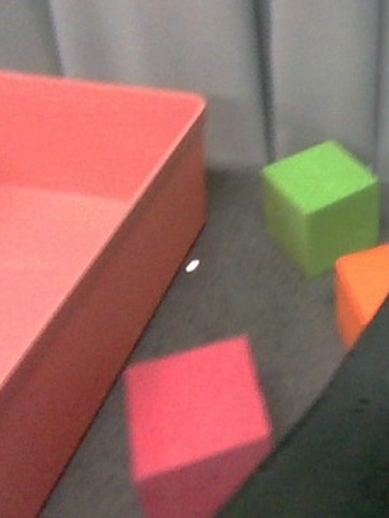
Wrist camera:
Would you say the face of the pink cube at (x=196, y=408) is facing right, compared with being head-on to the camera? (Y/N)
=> N
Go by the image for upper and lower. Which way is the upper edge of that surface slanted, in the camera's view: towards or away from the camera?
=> away from the camera
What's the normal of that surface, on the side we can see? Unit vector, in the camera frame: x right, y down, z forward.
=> x=-0.17, y=-0.73, z=-0.66
